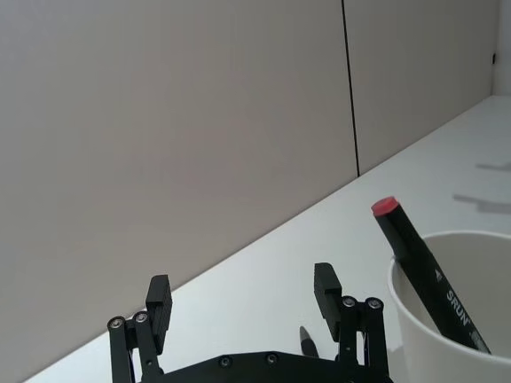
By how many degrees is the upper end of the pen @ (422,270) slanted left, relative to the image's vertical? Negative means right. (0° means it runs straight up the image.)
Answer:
30
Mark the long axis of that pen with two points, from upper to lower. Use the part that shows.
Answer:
(381,200) and (474,357)
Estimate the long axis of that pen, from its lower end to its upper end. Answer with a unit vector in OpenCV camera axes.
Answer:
[-0.49, -0.87, -0.05]
